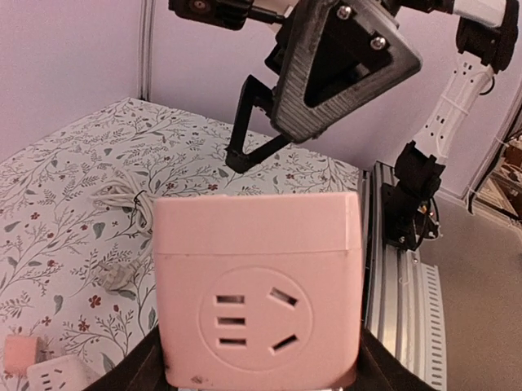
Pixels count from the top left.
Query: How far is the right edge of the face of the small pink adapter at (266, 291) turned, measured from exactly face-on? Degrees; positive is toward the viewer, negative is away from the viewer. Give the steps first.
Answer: Normal (right, down, forward): x=-0.03, y=-0.08, z=-1.00
Result: 1
